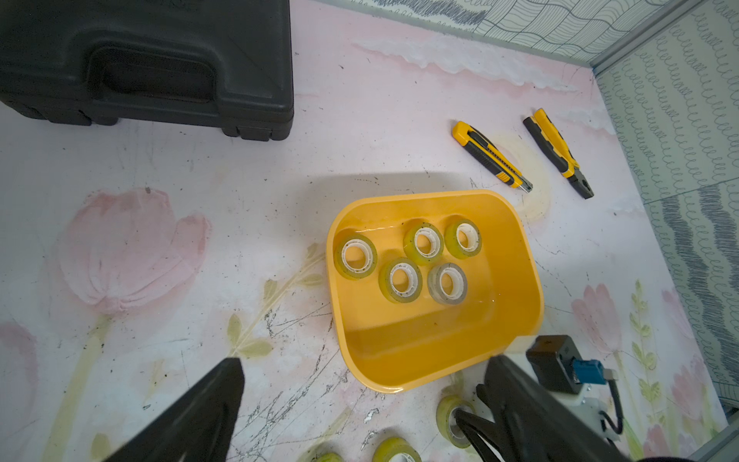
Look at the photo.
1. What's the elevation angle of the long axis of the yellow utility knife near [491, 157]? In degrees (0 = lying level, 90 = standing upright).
1°.
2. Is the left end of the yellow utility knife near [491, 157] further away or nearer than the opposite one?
Nearer.
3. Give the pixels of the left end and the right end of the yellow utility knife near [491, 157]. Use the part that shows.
[455, 124] and [528, 192]
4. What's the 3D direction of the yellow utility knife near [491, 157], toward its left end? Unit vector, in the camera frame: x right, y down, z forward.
x=-0.78, y=-0.60, z=-0.15
